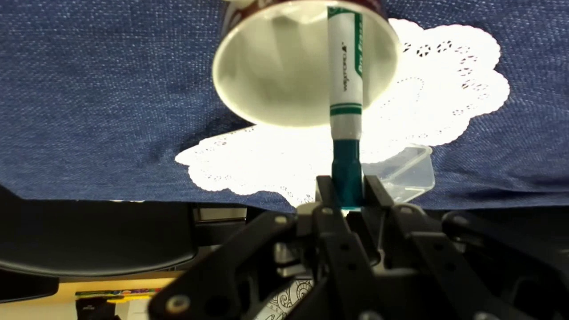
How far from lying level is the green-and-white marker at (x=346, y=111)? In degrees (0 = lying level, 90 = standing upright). 60 deg
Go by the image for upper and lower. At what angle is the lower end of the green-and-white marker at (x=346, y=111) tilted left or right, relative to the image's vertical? 0 deg
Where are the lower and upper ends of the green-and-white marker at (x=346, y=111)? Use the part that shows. (x=347, y=208) and (x=346, y=5)
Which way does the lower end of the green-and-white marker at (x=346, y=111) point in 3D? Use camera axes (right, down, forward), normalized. (0.02, 1.00, 0.05)
